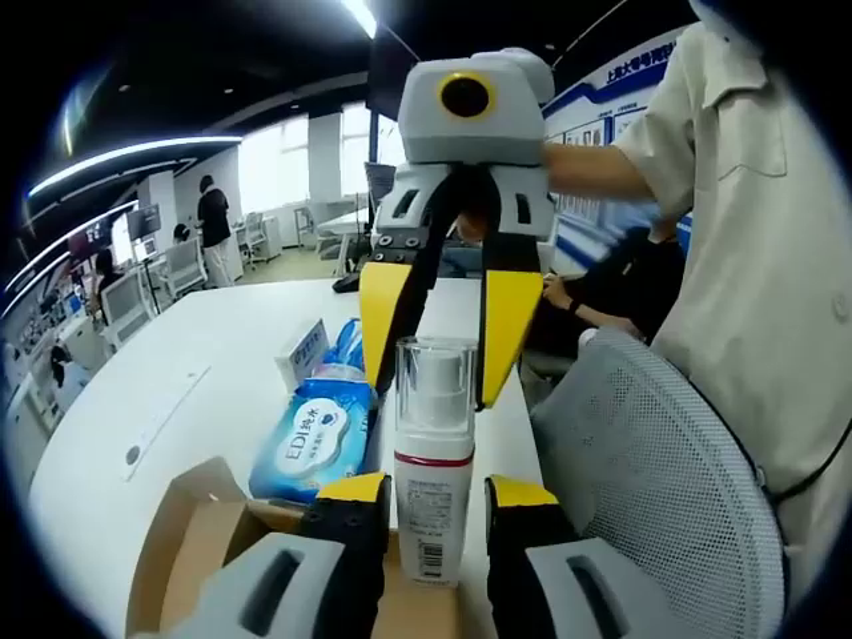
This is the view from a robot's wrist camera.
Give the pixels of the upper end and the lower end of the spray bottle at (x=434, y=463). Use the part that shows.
(x=436, y=339) and (x=432, y=585)

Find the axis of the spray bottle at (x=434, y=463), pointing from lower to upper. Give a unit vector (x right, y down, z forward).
x=0.02, y=-1.00, z=0.03

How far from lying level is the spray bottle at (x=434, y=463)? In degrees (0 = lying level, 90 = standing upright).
61 degrees

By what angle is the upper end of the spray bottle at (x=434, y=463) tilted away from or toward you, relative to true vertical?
Away from me by 29 degrees

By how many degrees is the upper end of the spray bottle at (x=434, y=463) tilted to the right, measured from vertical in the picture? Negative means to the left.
1

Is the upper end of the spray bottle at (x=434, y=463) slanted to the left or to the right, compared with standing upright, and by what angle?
To the right by 1 degree

